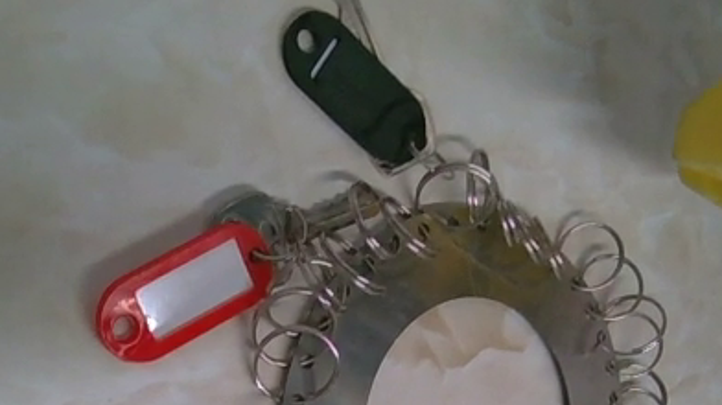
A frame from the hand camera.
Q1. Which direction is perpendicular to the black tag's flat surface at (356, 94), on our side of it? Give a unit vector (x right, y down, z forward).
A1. x=0.51, y=-0.18, z=-0.84

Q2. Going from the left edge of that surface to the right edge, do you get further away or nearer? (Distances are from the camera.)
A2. further away

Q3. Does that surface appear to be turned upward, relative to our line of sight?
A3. yes

